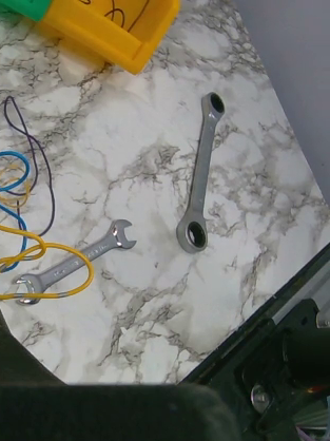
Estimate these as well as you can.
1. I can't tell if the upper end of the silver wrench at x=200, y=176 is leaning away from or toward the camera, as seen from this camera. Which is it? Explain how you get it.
Ends: upper x=214, y=93; lower x=187, y=252
Axis, lower to upper (right, down, forward): x=0.14, y=-0.79, z=0.60
Result: away
